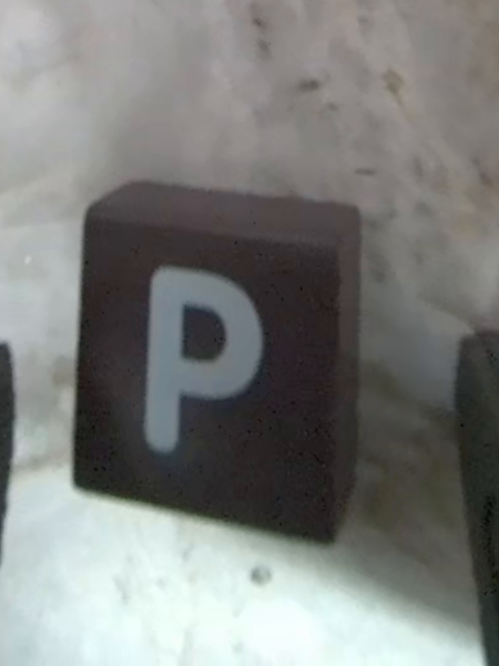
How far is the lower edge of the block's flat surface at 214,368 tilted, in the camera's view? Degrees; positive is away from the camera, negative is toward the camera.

22

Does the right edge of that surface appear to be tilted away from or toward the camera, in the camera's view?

Toward the camera

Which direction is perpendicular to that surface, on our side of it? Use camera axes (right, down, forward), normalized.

(-0.26, 0.34, -0.91)

